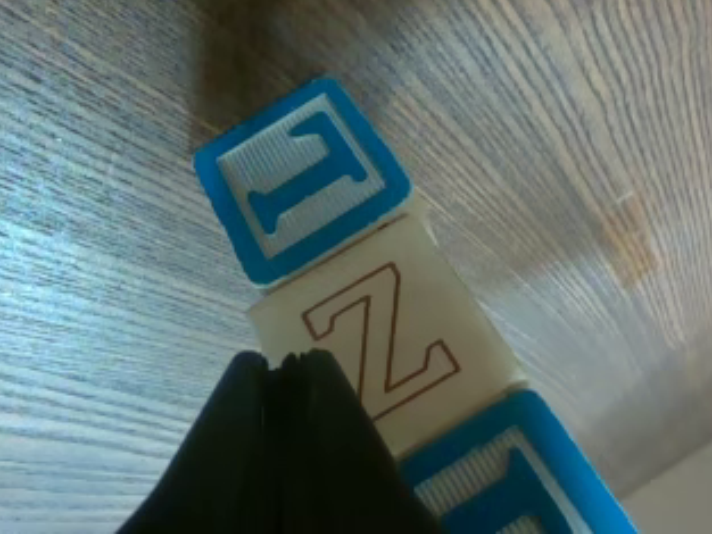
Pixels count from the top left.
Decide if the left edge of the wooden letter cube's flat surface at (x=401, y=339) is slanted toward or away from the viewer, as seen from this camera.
away from the viewer
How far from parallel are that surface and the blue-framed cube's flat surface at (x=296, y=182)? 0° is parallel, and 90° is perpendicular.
2 deg
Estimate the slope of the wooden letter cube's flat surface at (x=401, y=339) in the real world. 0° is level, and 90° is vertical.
87 deg
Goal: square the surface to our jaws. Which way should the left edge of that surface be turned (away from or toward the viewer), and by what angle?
turn it toward the viewer by 16 deg
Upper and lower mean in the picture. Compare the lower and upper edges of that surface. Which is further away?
the upper edge
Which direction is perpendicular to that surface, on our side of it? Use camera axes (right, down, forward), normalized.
[-0.19, -0.35, -0.92]
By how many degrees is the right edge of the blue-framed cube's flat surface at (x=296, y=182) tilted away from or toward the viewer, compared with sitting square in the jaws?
toward the viewer by 18 deg
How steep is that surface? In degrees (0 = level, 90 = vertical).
86 deg
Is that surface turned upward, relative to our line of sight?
yes
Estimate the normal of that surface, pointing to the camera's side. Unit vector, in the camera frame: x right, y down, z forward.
[-0.23, -0.32, -0.92]
